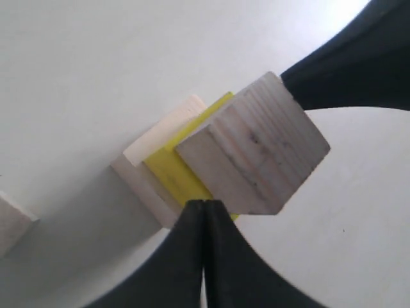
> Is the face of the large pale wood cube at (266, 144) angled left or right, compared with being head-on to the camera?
Right
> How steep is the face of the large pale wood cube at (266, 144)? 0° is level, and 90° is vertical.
5 degrees
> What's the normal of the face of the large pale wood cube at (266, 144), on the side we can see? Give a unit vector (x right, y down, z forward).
x=0.32, y=-0.11, z=-0.94
